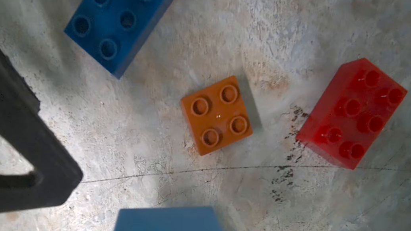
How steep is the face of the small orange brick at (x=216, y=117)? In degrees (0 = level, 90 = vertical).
1°
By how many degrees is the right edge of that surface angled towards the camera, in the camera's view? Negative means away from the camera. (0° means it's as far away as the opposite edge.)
-12
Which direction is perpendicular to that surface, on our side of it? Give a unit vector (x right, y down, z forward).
[0.16, -0.02, -0.99]
